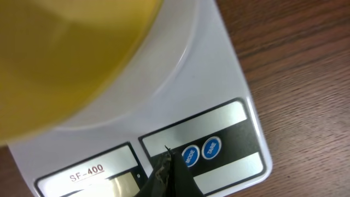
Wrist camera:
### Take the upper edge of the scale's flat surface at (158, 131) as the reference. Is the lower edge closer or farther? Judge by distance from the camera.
farther

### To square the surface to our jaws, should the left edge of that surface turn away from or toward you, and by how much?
turn it away from me by 1°

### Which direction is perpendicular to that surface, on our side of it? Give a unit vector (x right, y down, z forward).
(0.02, 0.15, -0.99)

